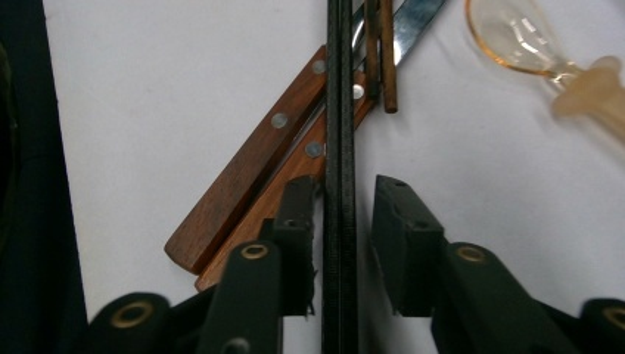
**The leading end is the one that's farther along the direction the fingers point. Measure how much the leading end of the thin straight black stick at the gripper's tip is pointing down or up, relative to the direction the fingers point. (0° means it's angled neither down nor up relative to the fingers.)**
54° up.

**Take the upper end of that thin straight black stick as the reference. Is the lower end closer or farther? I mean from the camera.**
Closer.

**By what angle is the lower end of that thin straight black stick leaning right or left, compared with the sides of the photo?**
0°.

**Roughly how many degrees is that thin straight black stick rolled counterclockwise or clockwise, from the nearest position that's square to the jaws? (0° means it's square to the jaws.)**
1° clockwise.

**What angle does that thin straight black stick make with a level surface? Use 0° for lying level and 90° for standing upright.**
3°.

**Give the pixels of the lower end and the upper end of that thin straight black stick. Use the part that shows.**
(341,353) and (339,0)

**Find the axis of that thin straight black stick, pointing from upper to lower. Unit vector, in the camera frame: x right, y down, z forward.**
(-0.02, 0.94, -0.33)

